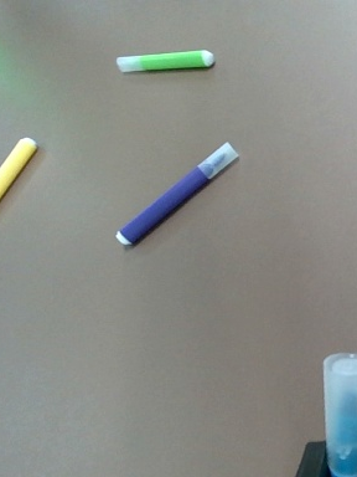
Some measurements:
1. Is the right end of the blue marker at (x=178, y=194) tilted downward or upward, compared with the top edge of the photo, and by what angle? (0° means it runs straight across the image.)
Upward by 40 deg.
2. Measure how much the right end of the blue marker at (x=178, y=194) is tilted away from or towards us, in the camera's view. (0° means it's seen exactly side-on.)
Towards us by 5 deg.
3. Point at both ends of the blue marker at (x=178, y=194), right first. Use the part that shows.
(x=233, y=149) and (x=120, y=242)
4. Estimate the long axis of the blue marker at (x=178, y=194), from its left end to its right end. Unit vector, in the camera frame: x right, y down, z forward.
[0.74, -0.66, -0.14]
